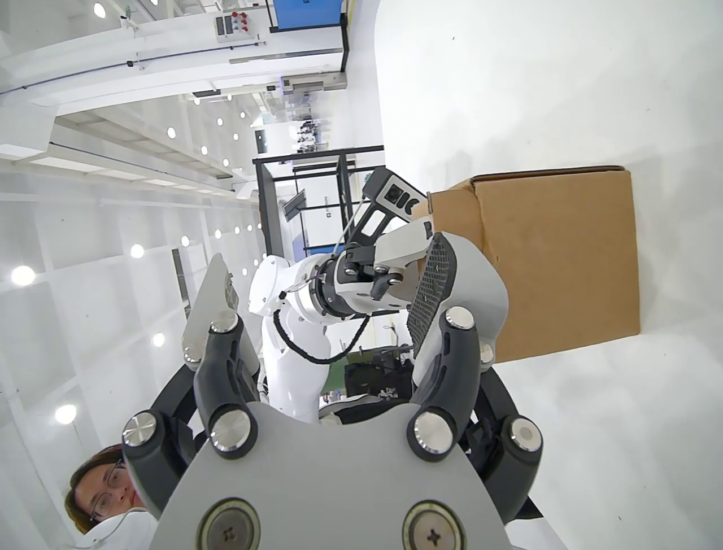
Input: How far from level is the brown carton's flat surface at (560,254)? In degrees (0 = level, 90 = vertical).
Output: 78°
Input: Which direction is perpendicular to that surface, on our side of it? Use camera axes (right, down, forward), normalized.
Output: [-0.08, 0.15, -0.99]
